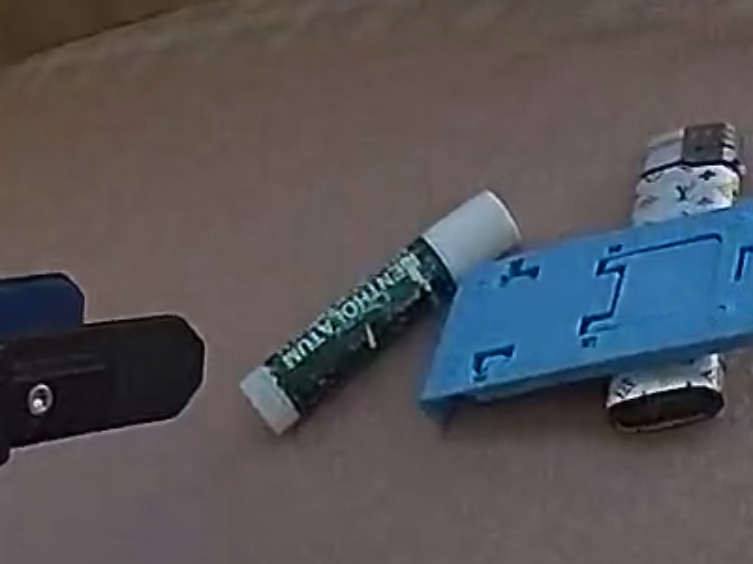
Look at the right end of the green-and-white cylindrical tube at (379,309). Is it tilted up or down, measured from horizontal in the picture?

Up

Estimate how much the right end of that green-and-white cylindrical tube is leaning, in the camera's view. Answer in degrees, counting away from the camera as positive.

4

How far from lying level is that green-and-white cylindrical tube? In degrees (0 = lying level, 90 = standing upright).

0 degrees

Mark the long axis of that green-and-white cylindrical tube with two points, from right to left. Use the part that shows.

(507,210) and (257,415)

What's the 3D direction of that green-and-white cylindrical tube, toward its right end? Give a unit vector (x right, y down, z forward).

x=0.79, y=-0.61, z=0.07

